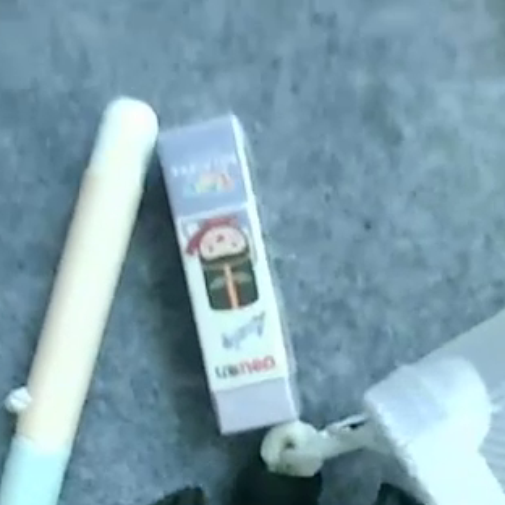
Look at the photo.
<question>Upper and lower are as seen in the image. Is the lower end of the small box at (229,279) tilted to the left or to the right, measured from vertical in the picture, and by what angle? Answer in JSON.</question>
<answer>{"direction": "right", "degrees": 11}</answer>
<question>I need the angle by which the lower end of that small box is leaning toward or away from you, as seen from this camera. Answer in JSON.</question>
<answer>{"direction": "toward", "degrees": 6}</answer>
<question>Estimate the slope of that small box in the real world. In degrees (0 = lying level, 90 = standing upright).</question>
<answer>0°</answer>
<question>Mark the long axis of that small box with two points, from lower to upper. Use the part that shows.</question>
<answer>(258,428) and (198,121)</answer>
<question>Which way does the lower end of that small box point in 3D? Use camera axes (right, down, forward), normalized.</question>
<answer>(0.19, 0.97, -0.14)</answer>
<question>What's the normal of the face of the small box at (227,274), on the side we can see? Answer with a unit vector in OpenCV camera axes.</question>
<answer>(-0.03, -0.13, -0.99)</answer>
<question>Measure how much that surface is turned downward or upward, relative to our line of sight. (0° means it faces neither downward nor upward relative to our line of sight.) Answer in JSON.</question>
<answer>{"direction": "up", "degrees": 6}</answer>
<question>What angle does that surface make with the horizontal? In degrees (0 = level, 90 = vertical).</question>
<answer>1°</answer>
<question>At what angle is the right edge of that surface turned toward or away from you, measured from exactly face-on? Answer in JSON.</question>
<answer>{"direction": "toward", "degrees": 4}</answer>
